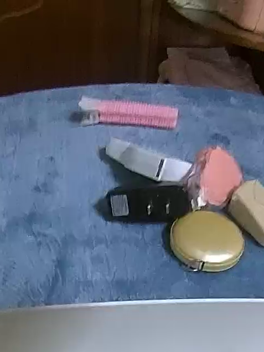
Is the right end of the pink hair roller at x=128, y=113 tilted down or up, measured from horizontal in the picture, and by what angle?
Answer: 6° down
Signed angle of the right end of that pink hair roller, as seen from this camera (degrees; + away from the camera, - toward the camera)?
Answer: -4
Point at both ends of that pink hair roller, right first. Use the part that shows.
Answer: x=177, y=120 and x=78, y=110
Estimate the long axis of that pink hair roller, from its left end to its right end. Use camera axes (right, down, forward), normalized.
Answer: x=0.99, y=0.12, z=-0.03
